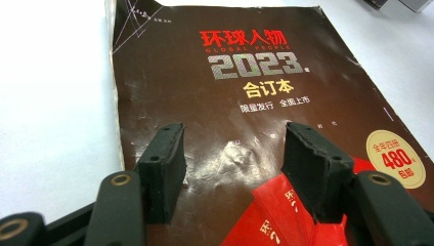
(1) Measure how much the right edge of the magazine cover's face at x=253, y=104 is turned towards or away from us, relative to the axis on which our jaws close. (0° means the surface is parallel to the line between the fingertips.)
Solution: 12 degrees away
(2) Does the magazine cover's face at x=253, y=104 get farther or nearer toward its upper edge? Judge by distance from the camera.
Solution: farther
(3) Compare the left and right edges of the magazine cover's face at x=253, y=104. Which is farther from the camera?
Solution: right
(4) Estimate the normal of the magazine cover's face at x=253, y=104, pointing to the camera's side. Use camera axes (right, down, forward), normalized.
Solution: [0.22, -0.48, -0.85]
